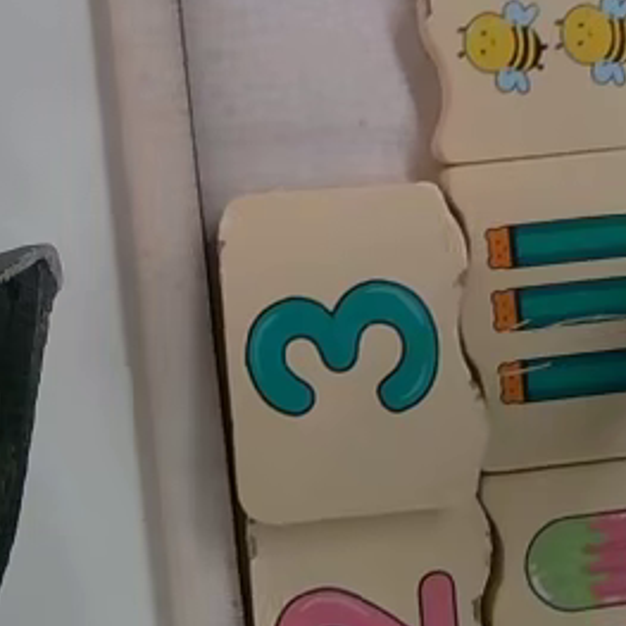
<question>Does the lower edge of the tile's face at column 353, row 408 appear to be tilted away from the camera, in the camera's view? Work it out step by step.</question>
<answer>Normal (right, down, forward): x=0.03, y=0.15, z=-0.99
Result: yep</answer>
